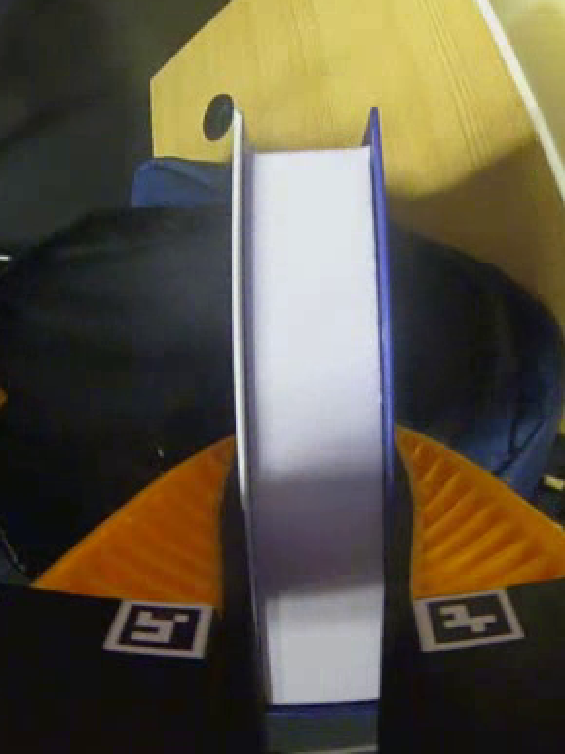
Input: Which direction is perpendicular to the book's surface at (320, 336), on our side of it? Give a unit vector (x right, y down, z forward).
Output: [-0.03, 0.02, -1.00]
